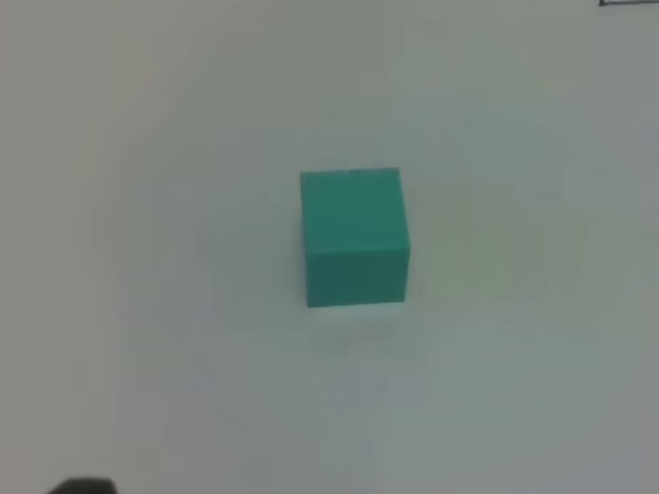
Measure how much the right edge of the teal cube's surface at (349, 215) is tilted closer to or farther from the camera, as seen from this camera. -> Farther by 1°.
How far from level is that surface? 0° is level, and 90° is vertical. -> 0°.
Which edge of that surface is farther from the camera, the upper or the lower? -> Upper.
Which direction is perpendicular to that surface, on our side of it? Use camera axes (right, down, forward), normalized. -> (0.00, -0.59, -0.80)
